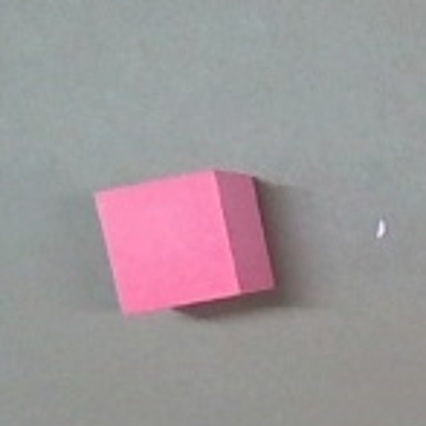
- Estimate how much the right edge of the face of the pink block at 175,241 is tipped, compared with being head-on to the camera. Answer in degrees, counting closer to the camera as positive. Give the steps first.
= Normal (right, down, forward): x=-0.32, y=-0.02, z=-0.95
Result: 21
